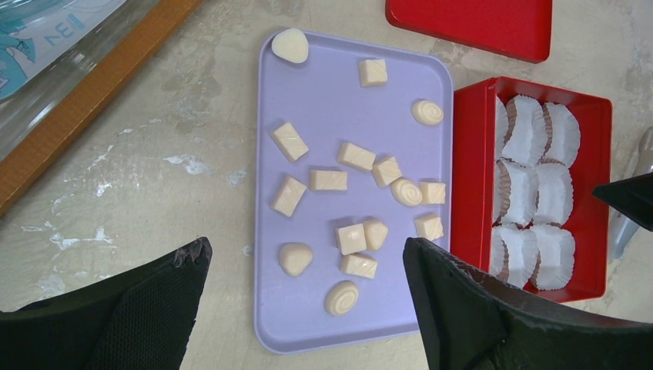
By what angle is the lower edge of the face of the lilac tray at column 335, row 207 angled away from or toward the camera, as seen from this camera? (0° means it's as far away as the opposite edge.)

4° away

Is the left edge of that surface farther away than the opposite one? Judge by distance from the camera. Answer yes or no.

no

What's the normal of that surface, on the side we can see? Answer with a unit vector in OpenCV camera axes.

x=0.35, y=0.01, z=-0.94

